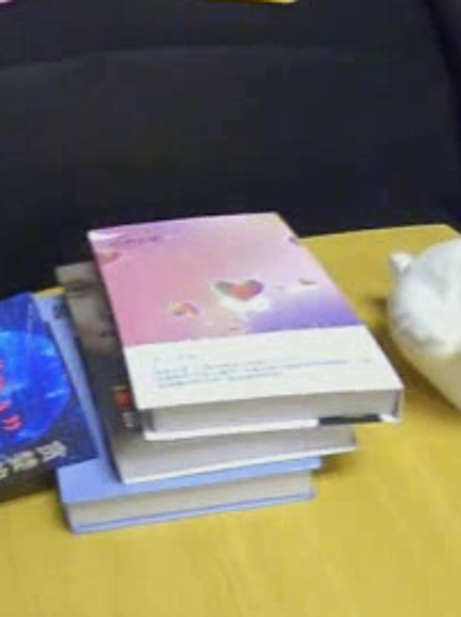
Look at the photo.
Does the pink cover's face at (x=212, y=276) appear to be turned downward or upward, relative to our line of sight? Up.
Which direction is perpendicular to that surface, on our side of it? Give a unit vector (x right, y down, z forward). [-0.07, -0.82, -0.57]
